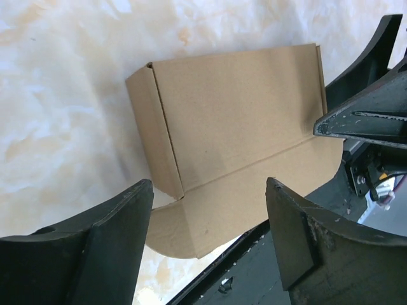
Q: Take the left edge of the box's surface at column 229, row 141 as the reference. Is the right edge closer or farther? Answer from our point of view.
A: farther
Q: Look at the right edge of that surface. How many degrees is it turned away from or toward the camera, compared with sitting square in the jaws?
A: away from the camera by 33°
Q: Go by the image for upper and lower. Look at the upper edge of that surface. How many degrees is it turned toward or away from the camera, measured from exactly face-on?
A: toward the camera by 1°
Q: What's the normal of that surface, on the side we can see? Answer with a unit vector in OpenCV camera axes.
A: [0.51, 0.05, -0.86]
